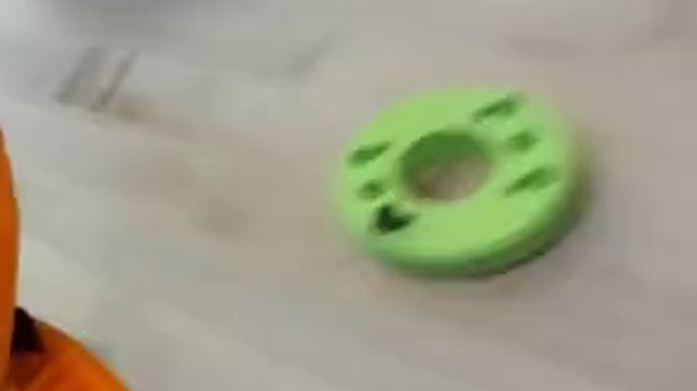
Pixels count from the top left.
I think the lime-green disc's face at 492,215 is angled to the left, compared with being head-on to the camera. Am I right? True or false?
True.

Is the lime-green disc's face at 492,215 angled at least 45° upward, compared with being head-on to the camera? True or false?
False.

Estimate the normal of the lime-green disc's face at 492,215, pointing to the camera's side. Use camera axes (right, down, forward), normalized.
[-0.28, -0.53, -0.80]

